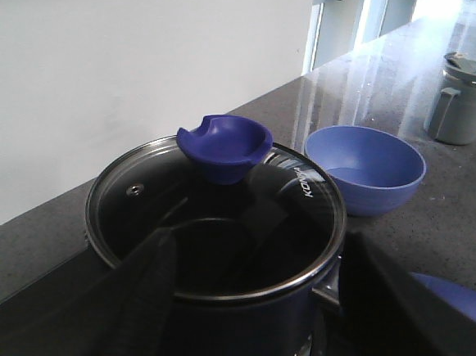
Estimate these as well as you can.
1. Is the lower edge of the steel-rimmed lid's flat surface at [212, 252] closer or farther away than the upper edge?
Closer
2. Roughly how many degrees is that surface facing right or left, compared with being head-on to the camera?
Left by 6°
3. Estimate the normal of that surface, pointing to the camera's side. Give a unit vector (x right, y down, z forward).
(-0.04, -0.72, -0.69)
